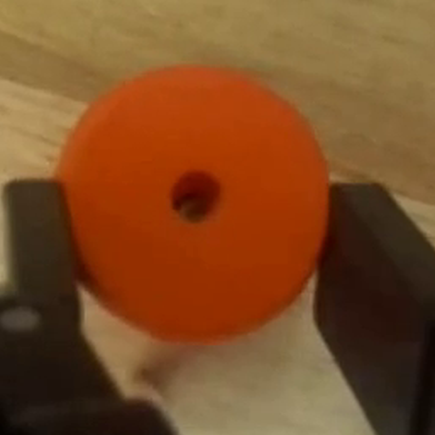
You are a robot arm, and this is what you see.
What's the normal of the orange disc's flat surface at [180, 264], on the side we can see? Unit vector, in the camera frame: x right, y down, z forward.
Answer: [0.15, -0.08, -0.98]
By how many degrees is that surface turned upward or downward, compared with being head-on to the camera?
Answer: 3 degrees up
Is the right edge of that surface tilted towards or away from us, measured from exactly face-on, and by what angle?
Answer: 7 degrees away
